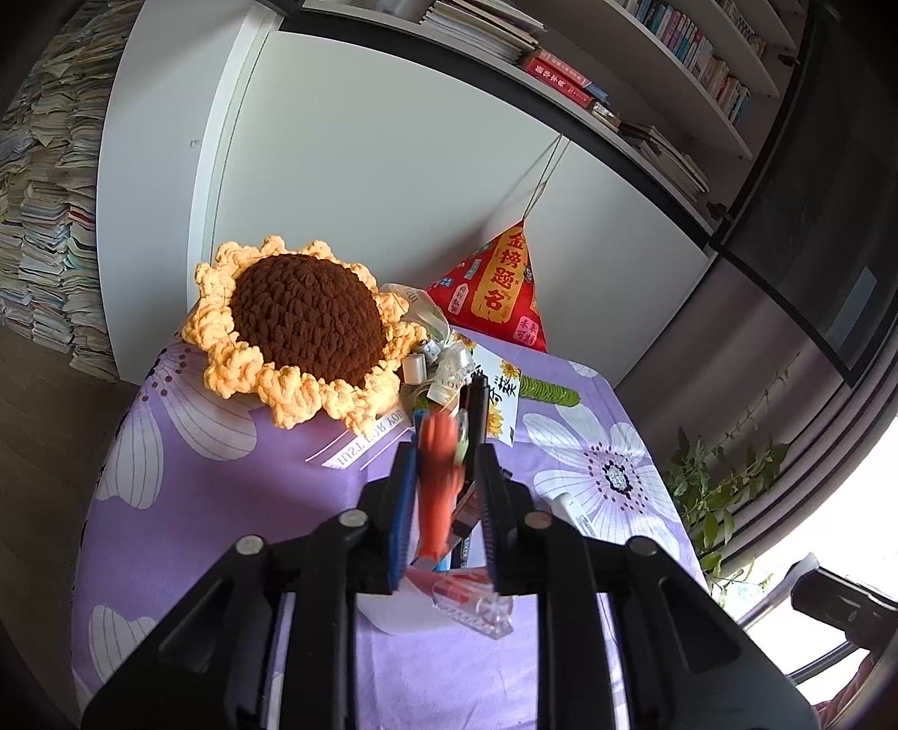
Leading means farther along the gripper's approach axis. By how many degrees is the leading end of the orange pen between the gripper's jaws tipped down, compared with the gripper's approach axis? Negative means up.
-63
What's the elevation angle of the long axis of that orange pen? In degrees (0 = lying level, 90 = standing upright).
36 degrees.
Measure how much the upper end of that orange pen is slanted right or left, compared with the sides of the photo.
2 degrees right.
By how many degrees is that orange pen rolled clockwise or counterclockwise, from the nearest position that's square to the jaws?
2 degrees clockwise.
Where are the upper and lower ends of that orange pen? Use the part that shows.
(439,410) and (435,563)
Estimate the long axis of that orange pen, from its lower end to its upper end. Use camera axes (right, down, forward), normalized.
(0.03, -0.98, 0.21)
